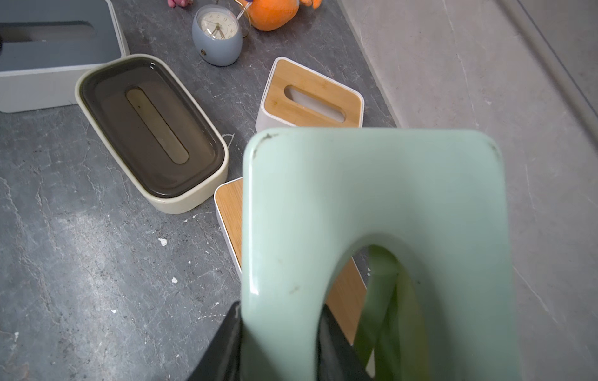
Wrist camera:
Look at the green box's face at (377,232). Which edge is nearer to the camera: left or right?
the left edge

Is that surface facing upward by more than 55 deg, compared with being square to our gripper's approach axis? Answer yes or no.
no

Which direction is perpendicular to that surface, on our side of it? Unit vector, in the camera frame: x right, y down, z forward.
(0.12, -0.11, -0.99)

